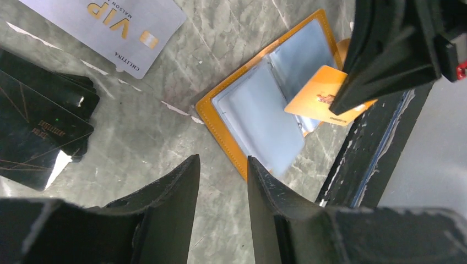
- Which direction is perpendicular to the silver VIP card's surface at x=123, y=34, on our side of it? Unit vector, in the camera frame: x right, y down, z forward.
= (0.43, 0.17, -0.89)
